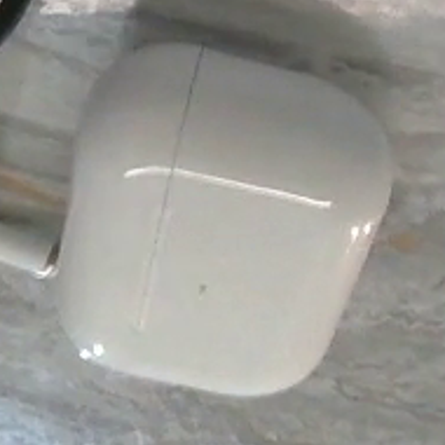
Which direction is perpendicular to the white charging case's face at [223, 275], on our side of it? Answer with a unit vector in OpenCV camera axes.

x=-0.05, y=0.67, z=-0.74

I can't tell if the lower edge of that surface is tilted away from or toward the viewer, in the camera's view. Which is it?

away

